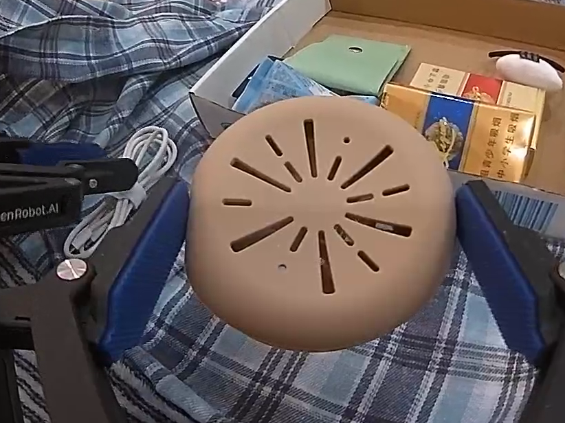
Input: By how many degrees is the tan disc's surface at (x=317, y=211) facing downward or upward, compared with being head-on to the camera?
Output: 22 degrees upward
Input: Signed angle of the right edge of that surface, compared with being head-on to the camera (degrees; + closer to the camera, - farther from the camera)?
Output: 2
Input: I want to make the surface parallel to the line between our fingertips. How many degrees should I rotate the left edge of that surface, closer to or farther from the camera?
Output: Turn it 2 degrees closer to the camera
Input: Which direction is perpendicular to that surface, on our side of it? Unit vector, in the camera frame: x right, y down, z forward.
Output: [-0.09, -0.38, -0.92]
